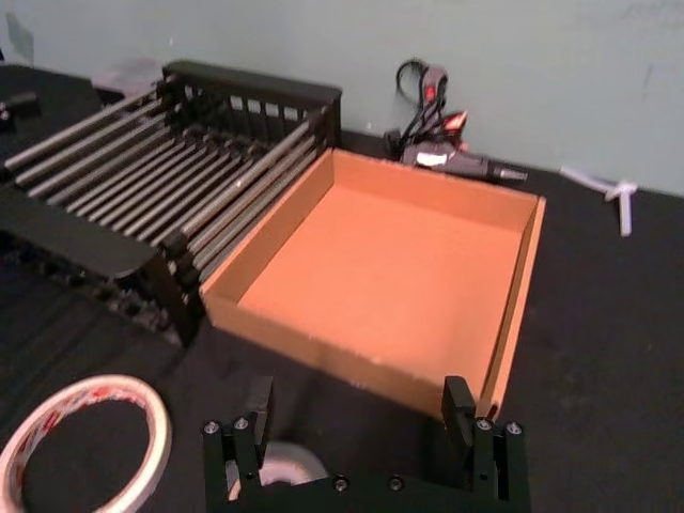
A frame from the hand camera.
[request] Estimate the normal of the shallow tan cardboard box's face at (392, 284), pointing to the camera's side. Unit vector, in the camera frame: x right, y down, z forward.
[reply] x=-0.03, y=-0.72, z=-0.69
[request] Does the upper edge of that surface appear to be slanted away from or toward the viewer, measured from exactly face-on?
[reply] Away from the viewer.
